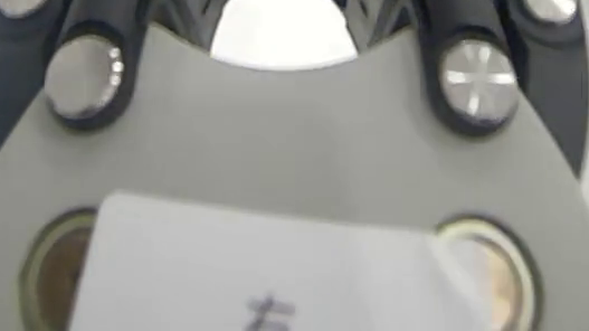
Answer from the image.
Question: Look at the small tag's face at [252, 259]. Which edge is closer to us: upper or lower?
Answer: lower

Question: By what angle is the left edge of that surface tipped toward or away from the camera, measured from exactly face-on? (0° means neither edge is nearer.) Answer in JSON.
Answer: {"direction": "away", "degrees": 3}

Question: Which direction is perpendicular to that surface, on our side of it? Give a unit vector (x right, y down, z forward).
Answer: (0.01, -0.36, -0.93)

